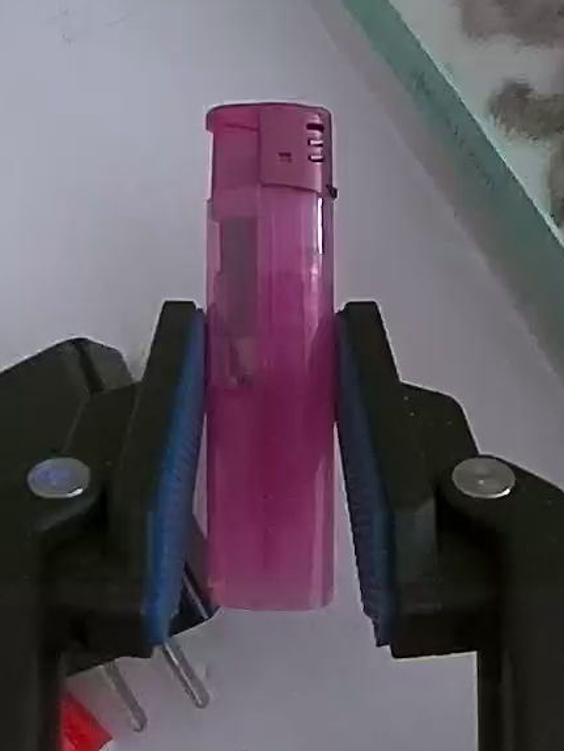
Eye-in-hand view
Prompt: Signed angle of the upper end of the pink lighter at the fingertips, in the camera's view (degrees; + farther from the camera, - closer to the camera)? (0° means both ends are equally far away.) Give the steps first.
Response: Ends: upper (275, 102); lower (264, 611)
Axis, lower to upper (right, down, forward): [0.02, -0.99, -0.11]
Result: -6

